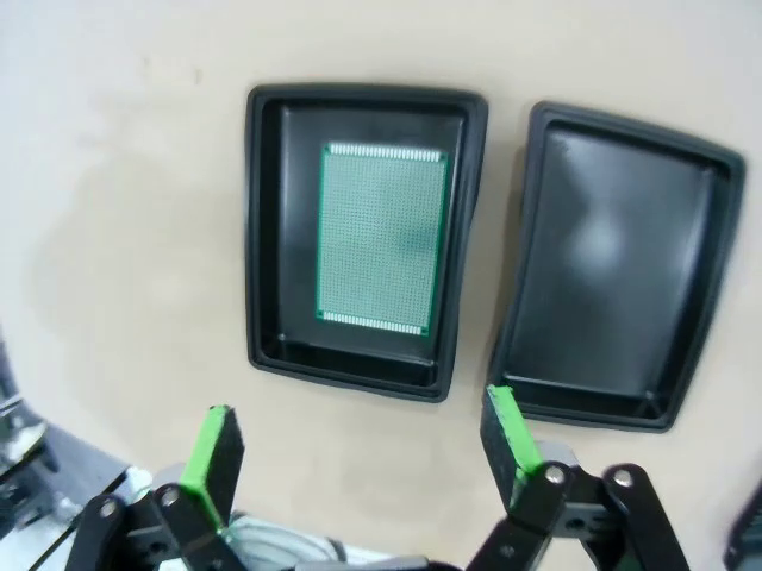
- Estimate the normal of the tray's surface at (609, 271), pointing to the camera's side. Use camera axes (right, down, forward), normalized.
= [-0.23, 0.29, -0.93]
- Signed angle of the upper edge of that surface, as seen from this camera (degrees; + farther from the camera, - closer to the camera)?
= -15
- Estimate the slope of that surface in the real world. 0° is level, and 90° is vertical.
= 1 degree
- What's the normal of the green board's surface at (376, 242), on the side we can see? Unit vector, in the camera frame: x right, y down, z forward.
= [-0.22, 0.29, -0.93]
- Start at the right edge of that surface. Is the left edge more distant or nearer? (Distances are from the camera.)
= More distant
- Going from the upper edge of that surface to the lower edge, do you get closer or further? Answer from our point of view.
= Further
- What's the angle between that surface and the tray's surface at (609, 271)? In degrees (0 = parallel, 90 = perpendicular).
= 1 degree
